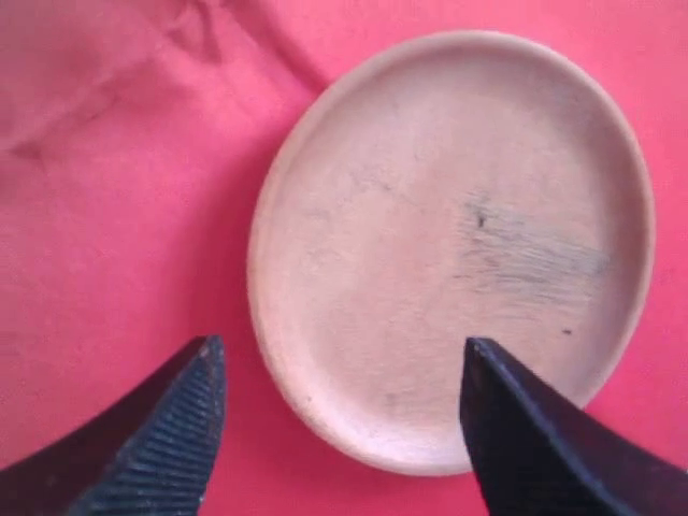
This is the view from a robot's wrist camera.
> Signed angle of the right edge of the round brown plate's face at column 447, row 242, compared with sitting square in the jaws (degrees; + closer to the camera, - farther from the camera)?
-15
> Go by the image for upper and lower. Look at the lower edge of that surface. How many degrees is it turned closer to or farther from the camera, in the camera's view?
farther from the camera by 11°
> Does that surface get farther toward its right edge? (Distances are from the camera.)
yes
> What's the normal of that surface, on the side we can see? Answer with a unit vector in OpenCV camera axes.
x=0.26, y=0.21, z=-0.94
